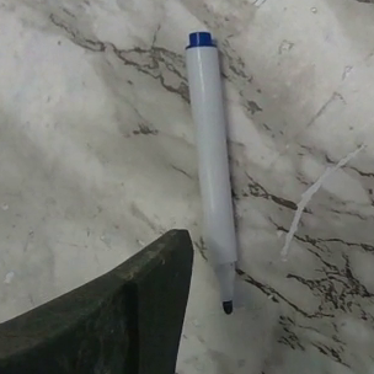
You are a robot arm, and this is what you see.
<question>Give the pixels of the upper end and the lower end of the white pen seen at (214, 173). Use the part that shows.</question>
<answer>(199, 32) and (230, 313)</answer>
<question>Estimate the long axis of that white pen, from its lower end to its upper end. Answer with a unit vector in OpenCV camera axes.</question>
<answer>(-0.12, -0.99, -0.07)</answer>
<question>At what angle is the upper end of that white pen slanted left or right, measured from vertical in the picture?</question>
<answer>6° left.</answer>
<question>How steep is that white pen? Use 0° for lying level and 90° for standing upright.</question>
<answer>3°.</answer>
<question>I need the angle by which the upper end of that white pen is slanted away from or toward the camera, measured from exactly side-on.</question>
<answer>3° toward.</answer>
